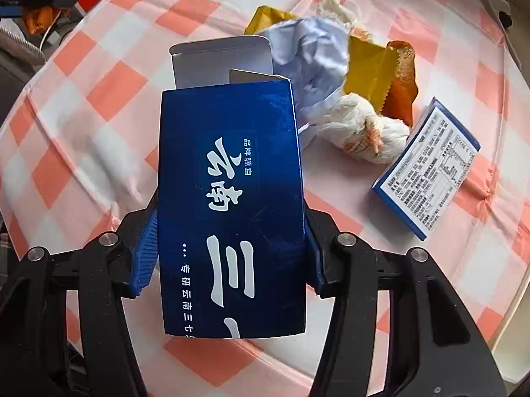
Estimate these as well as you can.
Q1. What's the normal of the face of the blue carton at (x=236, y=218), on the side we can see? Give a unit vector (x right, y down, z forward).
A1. x=0.02, y=-0.07, z=-1.00

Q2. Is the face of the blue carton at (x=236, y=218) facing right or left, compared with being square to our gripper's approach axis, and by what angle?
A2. 8° left

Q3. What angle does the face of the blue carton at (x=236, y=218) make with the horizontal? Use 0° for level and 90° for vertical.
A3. 5°

